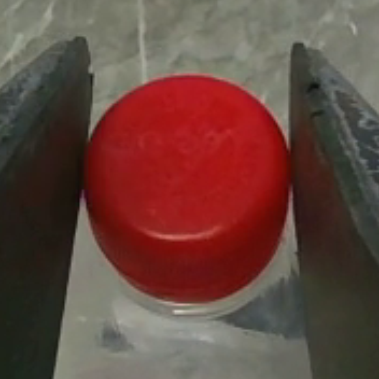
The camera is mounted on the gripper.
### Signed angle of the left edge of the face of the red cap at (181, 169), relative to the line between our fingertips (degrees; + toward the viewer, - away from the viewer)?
2

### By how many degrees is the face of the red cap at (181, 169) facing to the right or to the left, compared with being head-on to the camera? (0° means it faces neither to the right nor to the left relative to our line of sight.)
1° left

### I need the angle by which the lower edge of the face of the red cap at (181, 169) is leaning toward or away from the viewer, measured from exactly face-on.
23° toward

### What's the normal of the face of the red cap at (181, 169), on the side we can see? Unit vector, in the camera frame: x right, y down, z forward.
x=0.00, y=-0.37, z=-0.93

